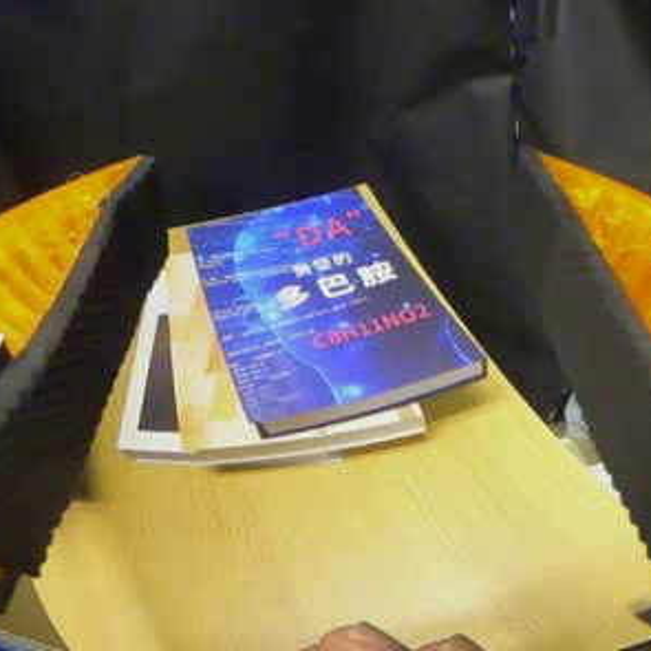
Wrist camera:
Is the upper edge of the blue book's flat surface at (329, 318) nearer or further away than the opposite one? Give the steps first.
Normal (right, down, forward): [-0.21, -0.55, -0.81]
Result: Further away.

